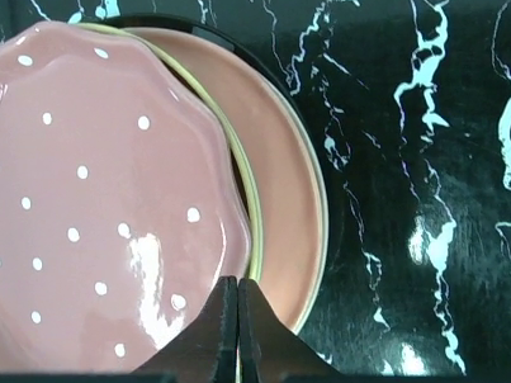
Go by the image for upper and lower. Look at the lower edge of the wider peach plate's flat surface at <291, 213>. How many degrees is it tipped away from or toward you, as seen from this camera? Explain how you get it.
Normal (right, down, forward): [-0.34, 0.05, -0.94]
Result: 5° away.

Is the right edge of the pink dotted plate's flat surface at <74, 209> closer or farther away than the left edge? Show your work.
Normal (right, down, forward): [-0.25, 0.09, -0.96]
Result: Closer.

